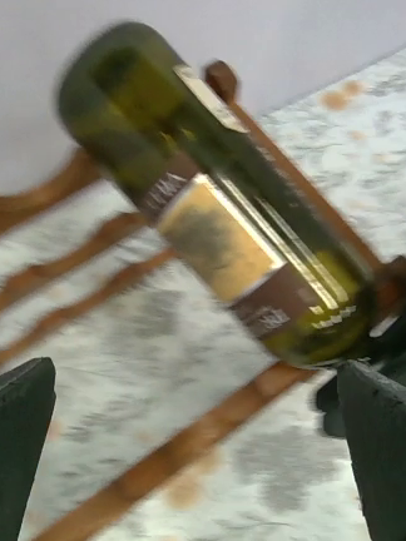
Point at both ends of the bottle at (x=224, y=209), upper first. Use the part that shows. (x=86, y=45) and (x=351, y=361)
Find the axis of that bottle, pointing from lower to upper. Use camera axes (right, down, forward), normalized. [-0.65, -0.76, -0.01]
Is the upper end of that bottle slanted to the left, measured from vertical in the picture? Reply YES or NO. YES
